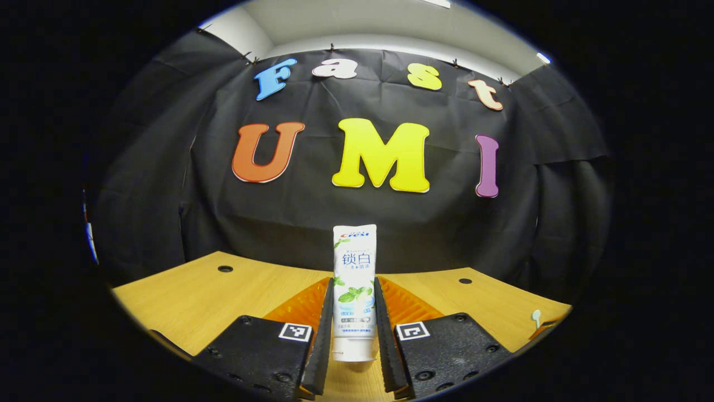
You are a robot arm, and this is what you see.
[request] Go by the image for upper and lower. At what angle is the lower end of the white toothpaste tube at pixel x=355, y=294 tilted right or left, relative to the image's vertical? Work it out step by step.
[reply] Ends: lower x=355, y=361; upper x=354, y=224
Result: 0 degrees
